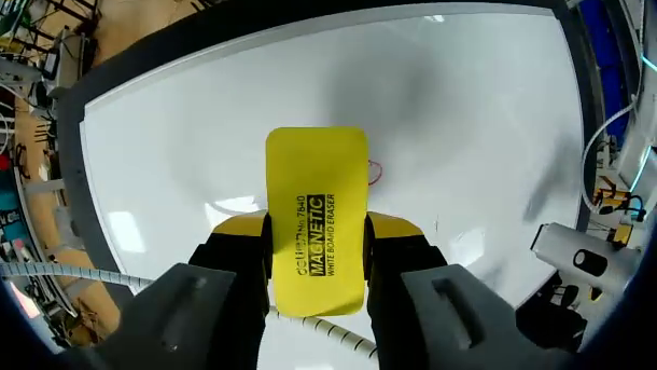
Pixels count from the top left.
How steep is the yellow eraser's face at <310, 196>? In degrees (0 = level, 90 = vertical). 7 deg
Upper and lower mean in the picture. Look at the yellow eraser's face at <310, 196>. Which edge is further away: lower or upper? lower
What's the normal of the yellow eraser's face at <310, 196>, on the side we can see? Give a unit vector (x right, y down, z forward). [0.09, 0.10, -0.99]
